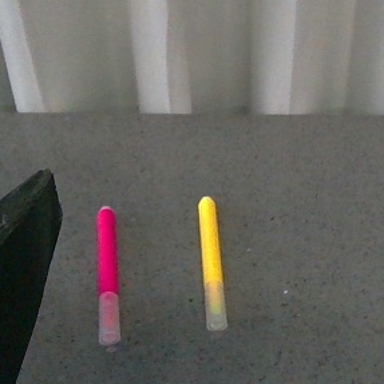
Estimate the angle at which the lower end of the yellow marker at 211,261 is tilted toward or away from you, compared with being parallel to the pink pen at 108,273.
0°.
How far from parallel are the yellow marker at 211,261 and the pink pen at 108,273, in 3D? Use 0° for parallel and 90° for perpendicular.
6°.
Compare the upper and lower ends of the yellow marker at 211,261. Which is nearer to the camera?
Lower.
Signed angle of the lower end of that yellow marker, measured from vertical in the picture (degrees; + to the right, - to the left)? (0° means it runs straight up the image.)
5
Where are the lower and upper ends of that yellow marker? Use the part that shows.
217,330 and 206,197
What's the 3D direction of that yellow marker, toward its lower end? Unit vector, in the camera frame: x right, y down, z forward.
(0.05, 0.72, -0.70)
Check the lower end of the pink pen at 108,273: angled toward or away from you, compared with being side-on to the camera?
Toward.
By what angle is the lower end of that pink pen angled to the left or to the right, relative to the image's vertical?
Right by 1°.
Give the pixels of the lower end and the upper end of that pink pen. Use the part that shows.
109,346 and 107,206
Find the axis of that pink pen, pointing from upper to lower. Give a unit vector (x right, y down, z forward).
(0.15, 0.70, -0.70)
